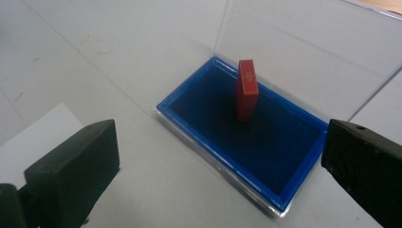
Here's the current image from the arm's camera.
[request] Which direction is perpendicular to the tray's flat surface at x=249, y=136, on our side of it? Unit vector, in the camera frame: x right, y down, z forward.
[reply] (-0.05, -0.50, -0.87)
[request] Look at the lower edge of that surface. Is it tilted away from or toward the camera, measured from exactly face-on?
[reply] Toward.
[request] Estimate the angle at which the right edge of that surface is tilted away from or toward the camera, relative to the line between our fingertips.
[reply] 4° toward.
